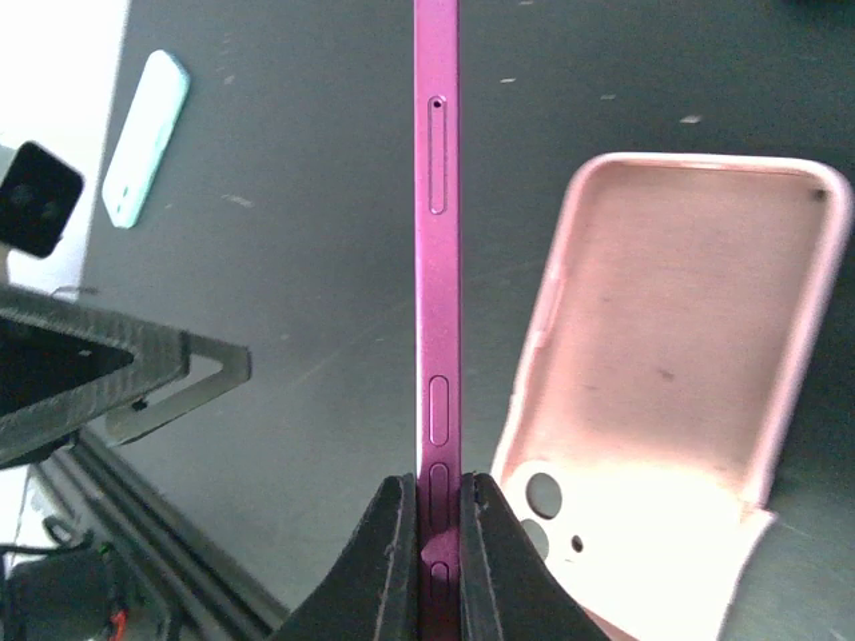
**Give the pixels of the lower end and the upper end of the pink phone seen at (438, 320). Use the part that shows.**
(438, 640) and (438, 0)

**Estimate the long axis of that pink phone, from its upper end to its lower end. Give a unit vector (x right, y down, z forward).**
[0.00, 1.00, -0.01]

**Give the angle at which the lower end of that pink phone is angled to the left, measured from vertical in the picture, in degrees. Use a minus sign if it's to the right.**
0

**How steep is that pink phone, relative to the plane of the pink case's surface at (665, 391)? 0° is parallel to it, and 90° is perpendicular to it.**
7°

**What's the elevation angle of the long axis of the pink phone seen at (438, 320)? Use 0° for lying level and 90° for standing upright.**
6°

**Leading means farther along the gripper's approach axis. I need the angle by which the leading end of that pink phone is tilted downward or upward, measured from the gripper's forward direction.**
upward by 64°

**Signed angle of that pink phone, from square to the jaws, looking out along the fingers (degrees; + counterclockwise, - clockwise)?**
0

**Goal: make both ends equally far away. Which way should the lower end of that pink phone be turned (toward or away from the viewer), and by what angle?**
turn it away from the viewer by 1°

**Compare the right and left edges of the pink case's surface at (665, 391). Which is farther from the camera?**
the left edge

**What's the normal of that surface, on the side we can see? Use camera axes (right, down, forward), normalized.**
[-0.64, -0.12, -0.76]

